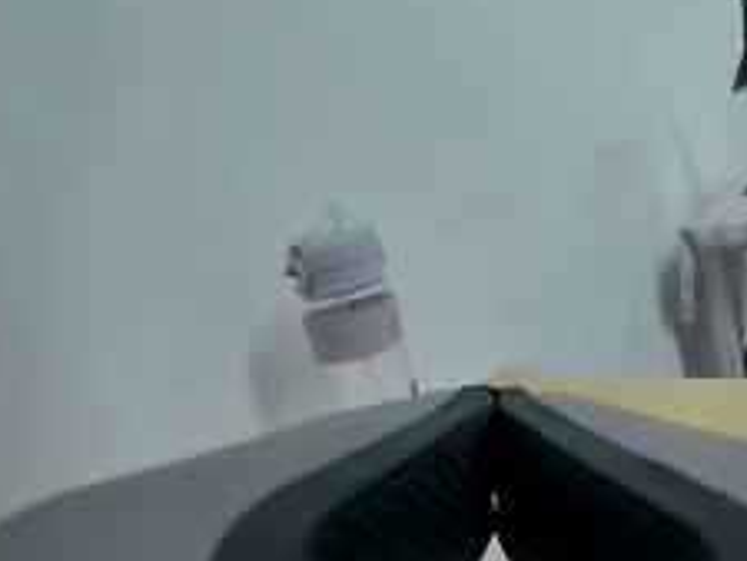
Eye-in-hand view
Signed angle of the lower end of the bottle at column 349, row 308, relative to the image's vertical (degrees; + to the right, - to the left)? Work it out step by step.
Ends: lower column 383, row 405; upper column 320, row 213
Result: 18
